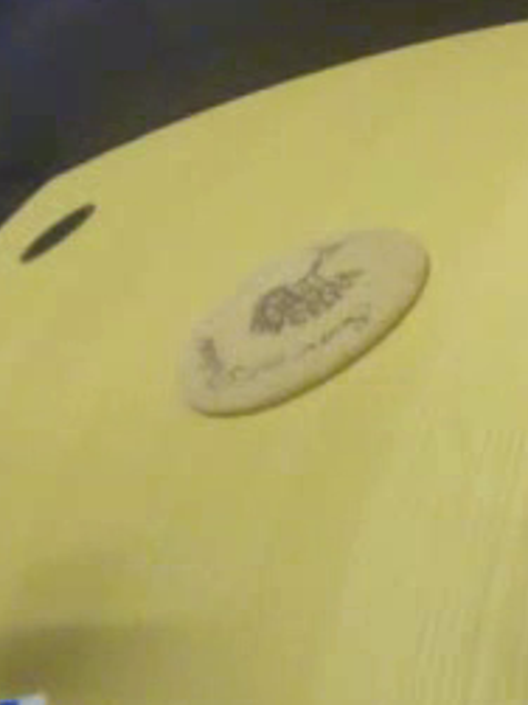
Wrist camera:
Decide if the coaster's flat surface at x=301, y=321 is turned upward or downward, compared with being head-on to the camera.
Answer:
Upward.
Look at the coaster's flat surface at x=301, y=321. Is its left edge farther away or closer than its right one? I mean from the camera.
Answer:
Farther away.
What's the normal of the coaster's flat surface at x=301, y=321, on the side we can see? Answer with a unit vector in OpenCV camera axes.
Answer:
x=-0.54, y=-0.66, z=-0.53
